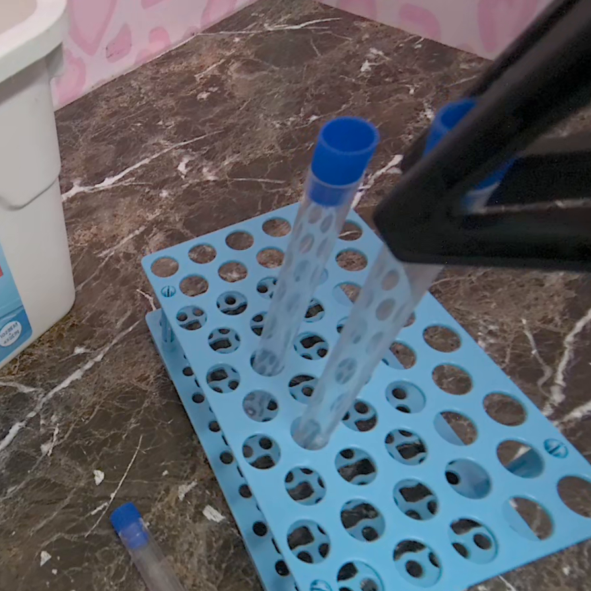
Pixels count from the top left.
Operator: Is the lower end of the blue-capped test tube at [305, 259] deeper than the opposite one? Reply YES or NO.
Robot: YES
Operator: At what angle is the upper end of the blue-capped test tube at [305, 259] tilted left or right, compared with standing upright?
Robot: right by 3°
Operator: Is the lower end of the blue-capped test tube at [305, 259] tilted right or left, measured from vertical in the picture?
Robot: left
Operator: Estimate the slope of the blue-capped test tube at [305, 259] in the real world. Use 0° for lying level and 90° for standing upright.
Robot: 87°
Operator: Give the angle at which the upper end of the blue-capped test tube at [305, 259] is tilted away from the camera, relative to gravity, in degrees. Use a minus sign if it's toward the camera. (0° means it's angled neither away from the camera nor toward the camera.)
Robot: 0
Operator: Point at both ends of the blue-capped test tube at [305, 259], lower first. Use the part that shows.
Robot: [262, 375] and [357, 118]
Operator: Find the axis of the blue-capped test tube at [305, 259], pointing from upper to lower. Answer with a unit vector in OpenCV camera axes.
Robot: x=-0.23, y=0.66, z=0.72
